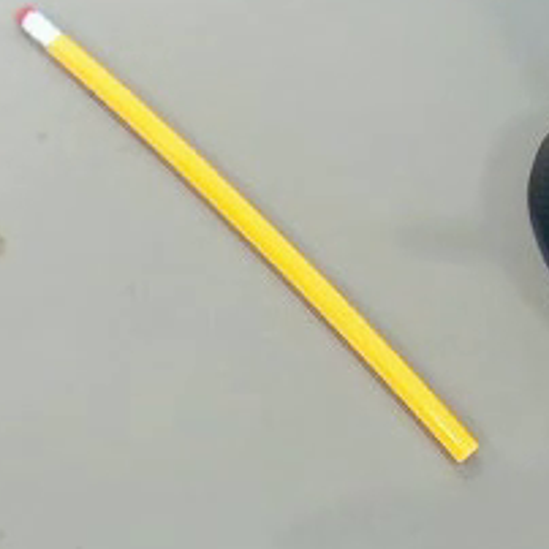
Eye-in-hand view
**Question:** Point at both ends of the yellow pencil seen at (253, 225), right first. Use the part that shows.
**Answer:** (468, 457) and (20, 12)

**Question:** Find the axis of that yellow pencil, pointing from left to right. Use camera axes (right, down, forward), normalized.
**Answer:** x=0.67, y=0.70, z=-0.25

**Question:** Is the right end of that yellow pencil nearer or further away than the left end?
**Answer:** Nearer

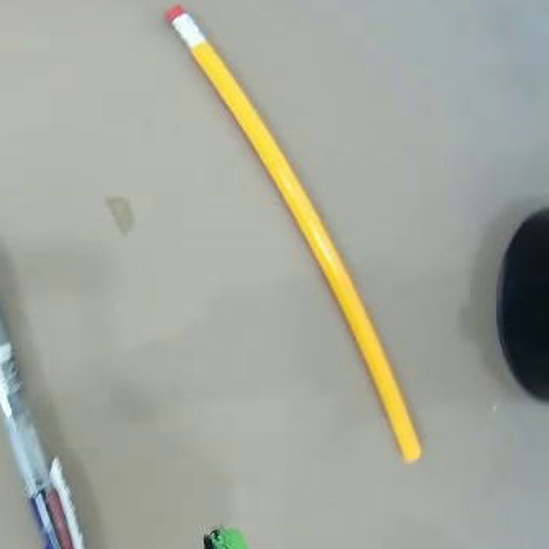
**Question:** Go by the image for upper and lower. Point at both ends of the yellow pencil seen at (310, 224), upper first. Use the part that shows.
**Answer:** (170, 7) and (414, 461)

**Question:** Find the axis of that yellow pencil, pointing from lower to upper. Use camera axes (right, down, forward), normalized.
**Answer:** x=-0.47, y=-0.88, z=-0.11

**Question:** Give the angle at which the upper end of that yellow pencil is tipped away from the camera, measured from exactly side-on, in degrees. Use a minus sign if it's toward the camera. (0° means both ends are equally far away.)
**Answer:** -5

